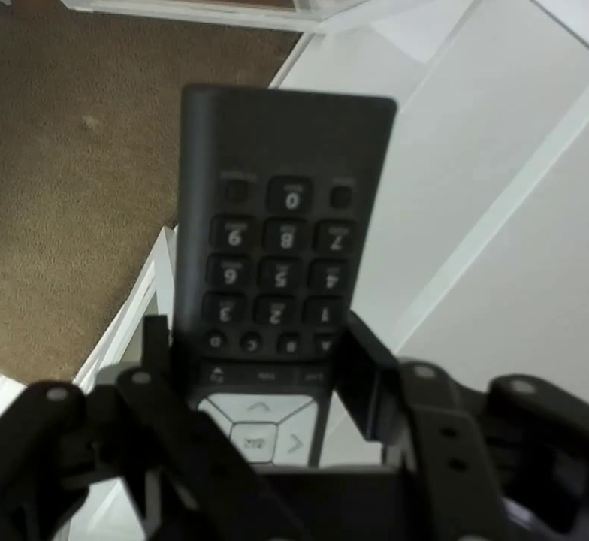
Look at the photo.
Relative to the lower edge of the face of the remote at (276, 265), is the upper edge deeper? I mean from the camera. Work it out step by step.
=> Normal (right, down, forward): [0.29, 0.33, -0.90]
Result: no
